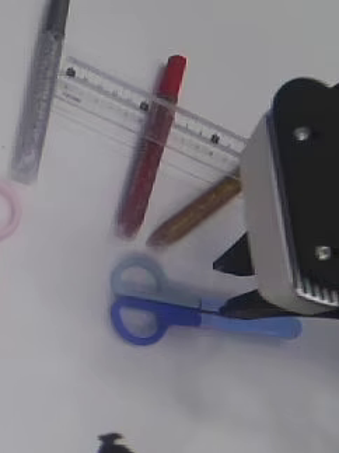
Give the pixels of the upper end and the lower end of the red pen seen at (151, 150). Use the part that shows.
(179, 56) and (125, 237)
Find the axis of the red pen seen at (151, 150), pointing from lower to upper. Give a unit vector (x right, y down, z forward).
[0.20, -0.85, 0.50]
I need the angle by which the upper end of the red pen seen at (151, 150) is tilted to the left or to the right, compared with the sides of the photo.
Right by 16°
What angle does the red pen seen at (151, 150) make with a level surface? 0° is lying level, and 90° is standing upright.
0°
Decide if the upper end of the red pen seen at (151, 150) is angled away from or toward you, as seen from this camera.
Away
